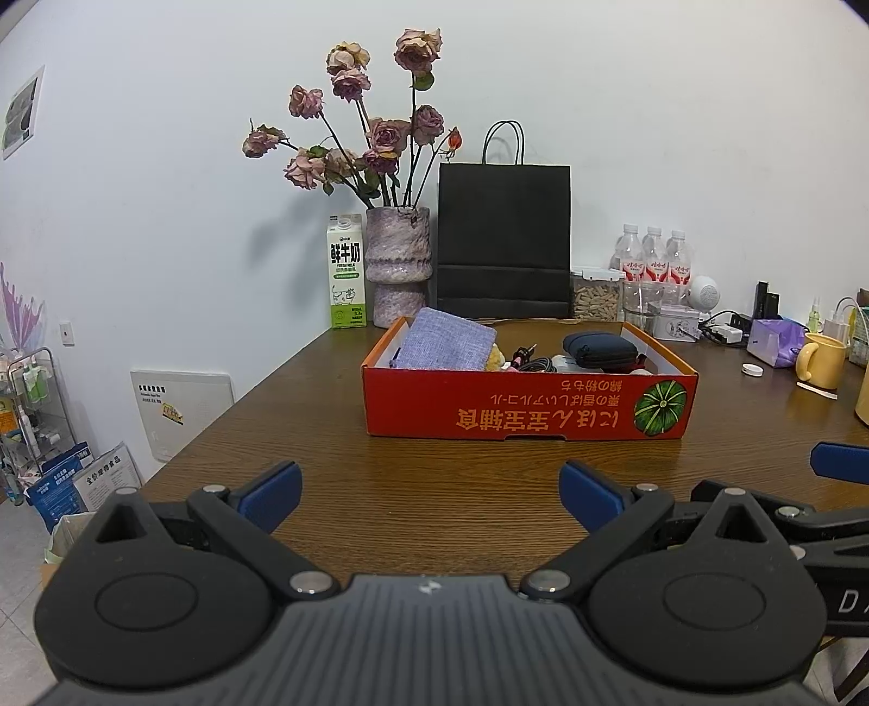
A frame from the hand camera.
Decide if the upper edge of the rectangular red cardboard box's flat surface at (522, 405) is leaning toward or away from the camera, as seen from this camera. Toward the camera
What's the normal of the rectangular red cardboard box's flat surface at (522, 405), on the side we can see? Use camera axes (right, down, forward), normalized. (-0.08, 0.34, -0.94)
